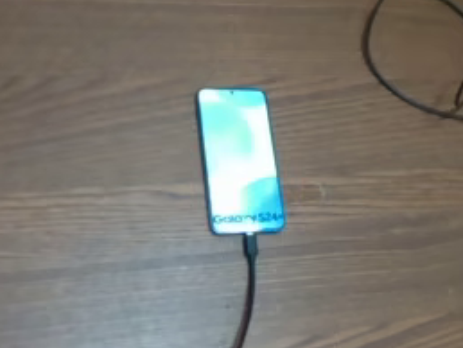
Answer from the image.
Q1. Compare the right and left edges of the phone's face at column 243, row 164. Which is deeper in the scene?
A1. Right.

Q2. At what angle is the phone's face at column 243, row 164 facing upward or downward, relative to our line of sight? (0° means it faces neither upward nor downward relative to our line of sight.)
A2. 24 degrees up.

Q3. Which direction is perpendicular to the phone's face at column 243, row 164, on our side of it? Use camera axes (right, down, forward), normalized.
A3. (0.23, -0.39, -0.89)

